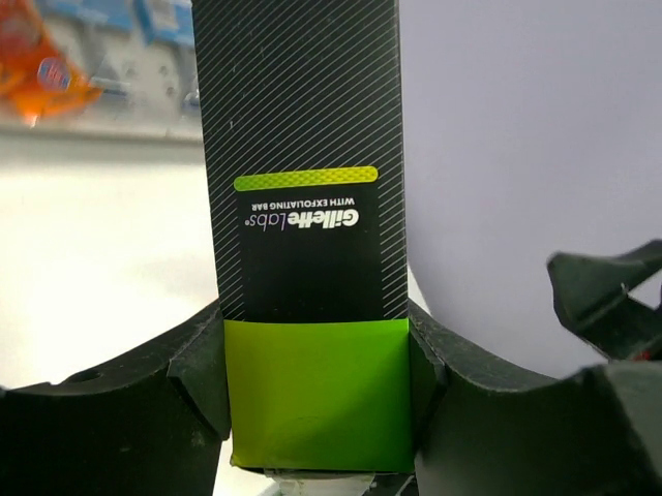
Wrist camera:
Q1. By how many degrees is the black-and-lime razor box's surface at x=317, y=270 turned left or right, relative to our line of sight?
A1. 9° left

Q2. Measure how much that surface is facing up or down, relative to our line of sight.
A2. 6° down

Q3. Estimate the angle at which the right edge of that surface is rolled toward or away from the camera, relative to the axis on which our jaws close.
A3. 7° toward the camera

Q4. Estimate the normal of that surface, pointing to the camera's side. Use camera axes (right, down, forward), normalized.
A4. x=-0.13, y=0.05, z=-0.99

